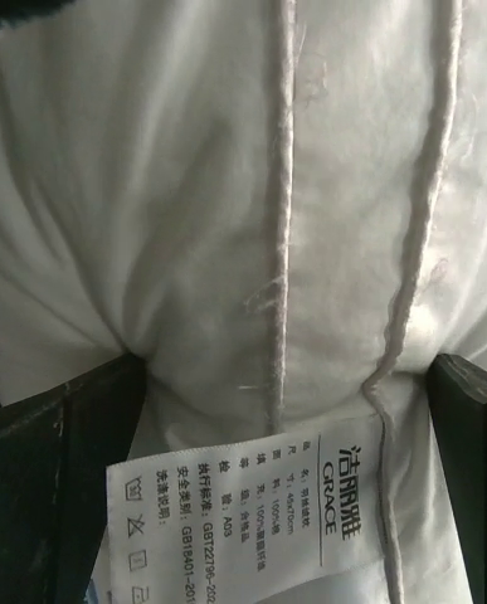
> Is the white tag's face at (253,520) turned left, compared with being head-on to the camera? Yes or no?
No
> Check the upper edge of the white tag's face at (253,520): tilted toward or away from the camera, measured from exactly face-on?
Toward
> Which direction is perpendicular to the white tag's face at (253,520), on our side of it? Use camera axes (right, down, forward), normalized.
x=0.37, y=0.19, z=-0.91
